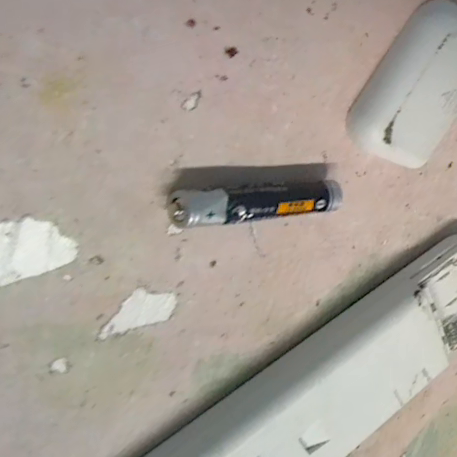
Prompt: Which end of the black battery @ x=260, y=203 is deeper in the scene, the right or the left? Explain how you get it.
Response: Ends: right x=341, y=194; left x=168, y=213
Axis, left to right (right, down, forward): [0.87, -0.10, 0.49]
Result: Right

